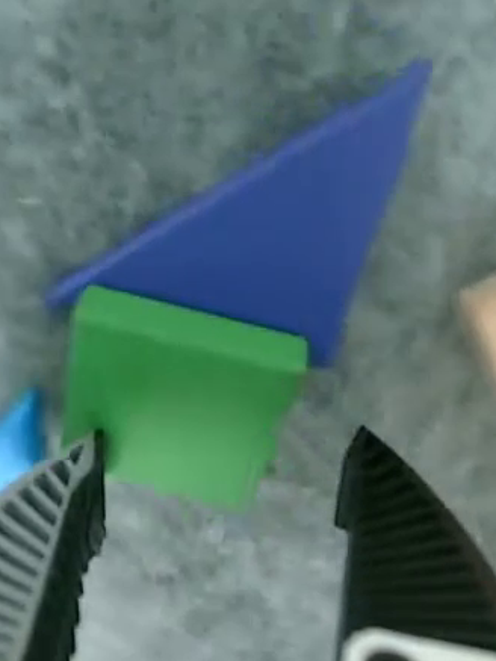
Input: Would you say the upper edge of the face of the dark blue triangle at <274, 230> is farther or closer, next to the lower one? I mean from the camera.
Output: closer
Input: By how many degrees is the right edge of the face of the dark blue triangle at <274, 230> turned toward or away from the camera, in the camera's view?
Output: 3° away from the camera
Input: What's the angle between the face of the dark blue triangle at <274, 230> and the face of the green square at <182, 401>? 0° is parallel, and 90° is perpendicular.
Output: 5°
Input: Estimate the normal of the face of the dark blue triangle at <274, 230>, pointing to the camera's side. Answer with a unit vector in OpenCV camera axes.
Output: (0.01, 0.40, -0.92)
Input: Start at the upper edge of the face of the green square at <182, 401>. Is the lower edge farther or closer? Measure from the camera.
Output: farther
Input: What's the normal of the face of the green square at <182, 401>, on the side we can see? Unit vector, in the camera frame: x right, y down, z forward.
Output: (-0.04, 0.46, -0.89)
